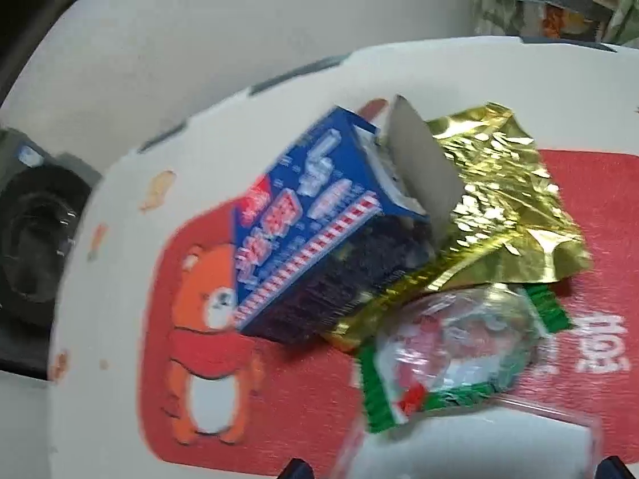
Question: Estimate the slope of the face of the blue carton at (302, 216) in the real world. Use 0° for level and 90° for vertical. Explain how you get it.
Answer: Normal (right, down, forward): (-0.71, -0.35, -0.62)
Up: (-0.43, -0.49, -0.76)
Result: 20 degrees.

